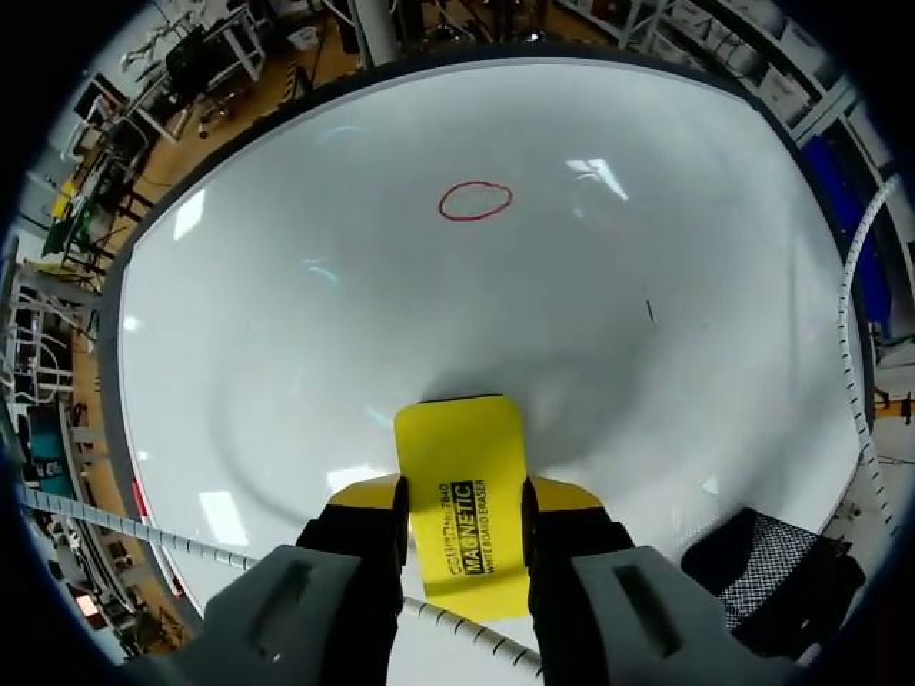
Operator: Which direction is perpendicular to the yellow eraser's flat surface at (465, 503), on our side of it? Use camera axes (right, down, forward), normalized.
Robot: x=-0.06, y=-0.19, z=-0.98
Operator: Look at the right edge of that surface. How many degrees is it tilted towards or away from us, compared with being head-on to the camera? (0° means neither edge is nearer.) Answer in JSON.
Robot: {"direction": "towards", "degrees": 2}
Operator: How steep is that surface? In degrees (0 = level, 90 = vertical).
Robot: 3 degrees
